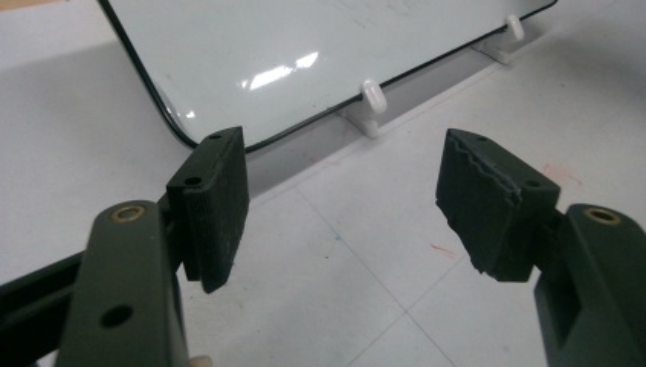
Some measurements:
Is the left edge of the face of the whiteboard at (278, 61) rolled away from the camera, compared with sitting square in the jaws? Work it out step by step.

Normal (right, down, forward): x=0.45, y=-0.04, z=-0.89
Line between the fingertips: x=1.00, y=0.00, z=0.00
Result: No

